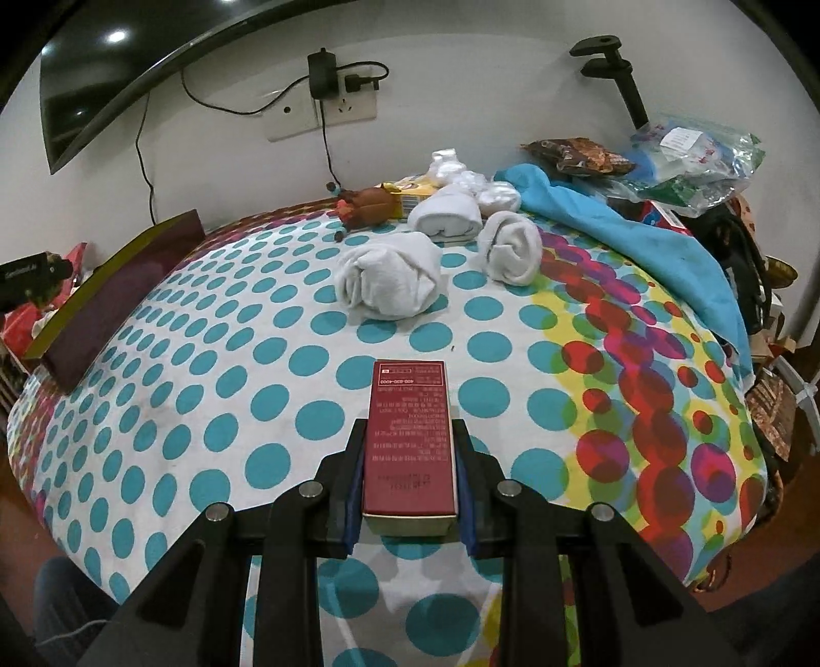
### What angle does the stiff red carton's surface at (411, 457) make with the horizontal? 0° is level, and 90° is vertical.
3 degrees

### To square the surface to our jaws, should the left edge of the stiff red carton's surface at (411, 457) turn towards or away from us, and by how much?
turn it 4 degrees towards us

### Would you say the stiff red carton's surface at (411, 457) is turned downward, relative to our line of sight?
no

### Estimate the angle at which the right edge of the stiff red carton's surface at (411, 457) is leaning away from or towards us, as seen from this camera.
4 degrees towards us

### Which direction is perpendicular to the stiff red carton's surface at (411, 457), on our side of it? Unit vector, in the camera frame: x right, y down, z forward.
x=-0.06, y=-0.74, z=-0.67

